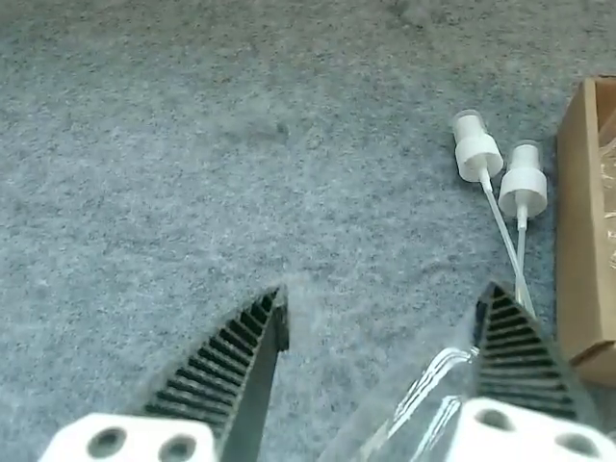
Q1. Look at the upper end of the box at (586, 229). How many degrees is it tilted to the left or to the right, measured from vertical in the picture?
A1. 1° right

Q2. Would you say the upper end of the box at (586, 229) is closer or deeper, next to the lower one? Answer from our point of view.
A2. Deeper

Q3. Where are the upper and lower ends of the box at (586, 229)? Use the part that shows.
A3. (588, 78) and (581, 380)

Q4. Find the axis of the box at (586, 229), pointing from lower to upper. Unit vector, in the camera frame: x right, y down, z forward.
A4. [0.35, -0.78, 0.52]

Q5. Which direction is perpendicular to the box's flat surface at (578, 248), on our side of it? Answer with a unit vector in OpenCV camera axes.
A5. [-0.96, -0.21, 0.19]

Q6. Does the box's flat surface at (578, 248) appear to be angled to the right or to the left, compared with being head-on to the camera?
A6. Left

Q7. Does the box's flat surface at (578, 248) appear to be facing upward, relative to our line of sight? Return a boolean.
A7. True

